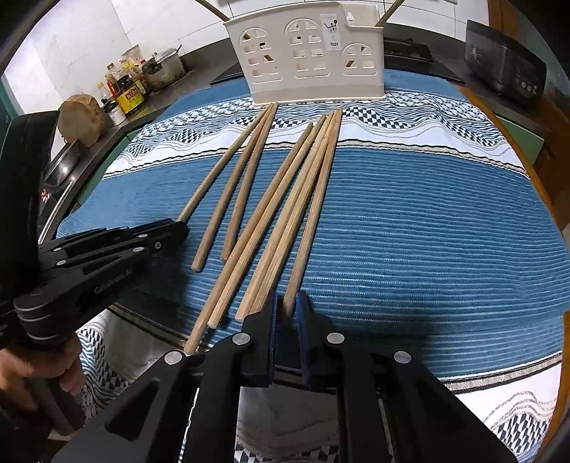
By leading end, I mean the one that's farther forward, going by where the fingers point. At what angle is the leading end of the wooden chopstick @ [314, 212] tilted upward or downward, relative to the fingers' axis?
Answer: upward by 49 degrees
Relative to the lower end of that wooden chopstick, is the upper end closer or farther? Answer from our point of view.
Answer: farther
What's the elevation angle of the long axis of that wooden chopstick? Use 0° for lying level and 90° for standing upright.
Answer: 0 degrees
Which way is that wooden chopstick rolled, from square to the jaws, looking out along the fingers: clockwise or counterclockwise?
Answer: clockwise
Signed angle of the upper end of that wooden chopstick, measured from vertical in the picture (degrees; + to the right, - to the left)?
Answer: 15
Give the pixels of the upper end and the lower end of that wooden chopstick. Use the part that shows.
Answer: [340, 109] and [285, 315]
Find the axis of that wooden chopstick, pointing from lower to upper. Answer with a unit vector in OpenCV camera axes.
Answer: x=0.28, y=-0.84, z=0.46
